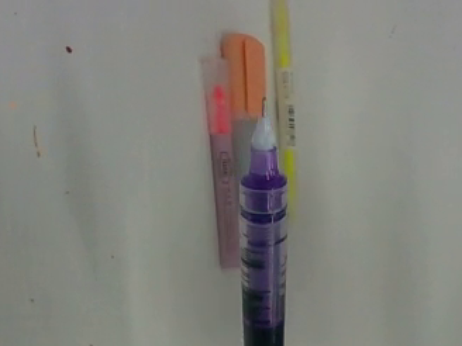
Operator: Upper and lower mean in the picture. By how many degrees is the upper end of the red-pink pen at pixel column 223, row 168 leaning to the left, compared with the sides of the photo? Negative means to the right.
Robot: 5
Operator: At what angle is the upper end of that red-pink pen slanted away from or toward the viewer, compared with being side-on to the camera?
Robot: 5 deg away from the viewer
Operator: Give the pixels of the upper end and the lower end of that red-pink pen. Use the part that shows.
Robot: column 213, row 58 and column 232, row 268
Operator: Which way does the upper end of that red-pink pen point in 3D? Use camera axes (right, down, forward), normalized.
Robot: [-0.08, -0.99, 0.08]
